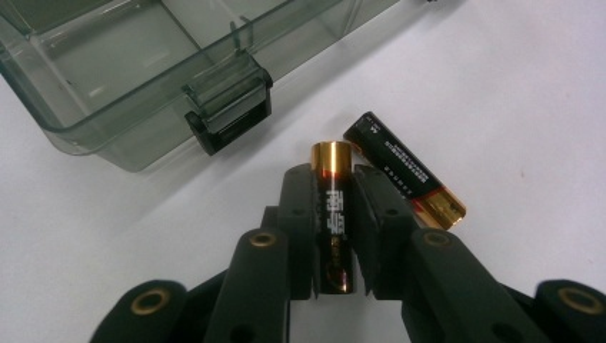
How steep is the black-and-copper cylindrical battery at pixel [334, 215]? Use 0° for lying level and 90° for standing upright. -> 4 degrees
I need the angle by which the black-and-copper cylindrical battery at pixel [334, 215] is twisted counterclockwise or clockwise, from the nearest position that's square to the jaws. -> Counterclockwise by 2 degrees
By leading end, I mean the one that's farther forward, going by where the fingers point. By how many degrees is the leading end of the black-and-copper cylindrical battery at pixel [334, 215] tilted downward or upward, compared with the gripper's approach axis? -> Upward by 64 degrees
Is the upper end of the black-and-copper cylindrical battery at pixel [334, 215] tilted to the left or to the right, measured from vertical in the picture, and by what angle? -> To the left by 3 degrees
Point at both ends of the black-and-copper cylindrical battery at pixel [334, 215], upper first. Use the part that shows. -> [330, 141] and [337, 293]
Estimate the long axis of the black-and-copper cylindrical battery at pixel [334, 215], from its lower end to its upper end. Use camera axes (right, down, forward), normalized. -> (-0.03, -0.99, 0.15)
